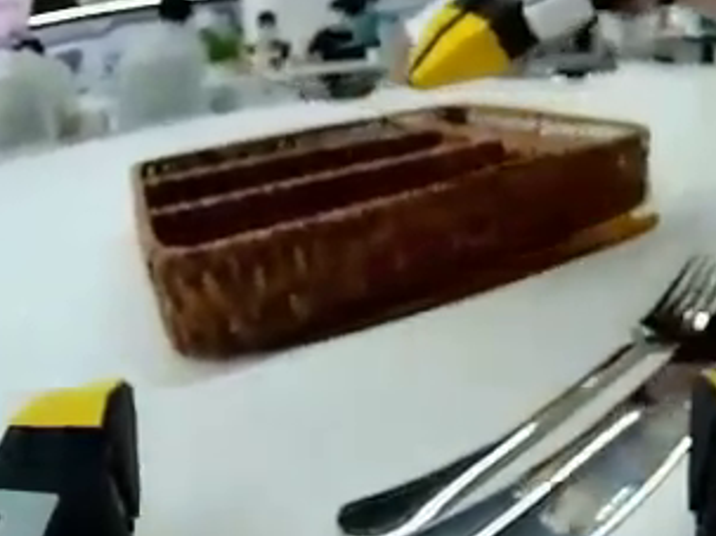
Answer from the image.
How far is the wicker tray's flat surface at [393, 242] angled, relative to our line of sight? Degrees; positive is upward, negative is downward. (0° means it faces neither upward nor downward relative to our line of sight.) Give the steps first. Normal (right, down, forward): x=0.43, y=0.23, z=-0.87
Result: -12
